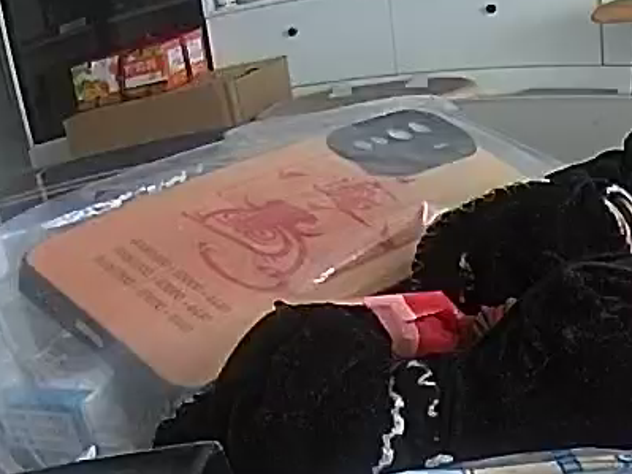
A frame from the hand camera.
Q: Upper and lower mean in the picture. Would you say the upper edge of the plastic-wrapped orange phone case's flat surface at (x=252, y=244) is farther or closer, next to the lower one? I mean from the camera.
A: Farther
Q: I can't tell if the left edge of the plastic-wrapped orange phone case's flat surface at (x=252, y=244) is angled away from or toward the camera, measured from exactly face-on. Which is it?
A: Toward
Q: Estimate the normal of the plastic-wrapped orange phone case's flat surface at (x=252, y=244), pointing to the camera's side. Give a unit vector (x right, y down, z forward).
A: (0.17, -0.82, -0.54)
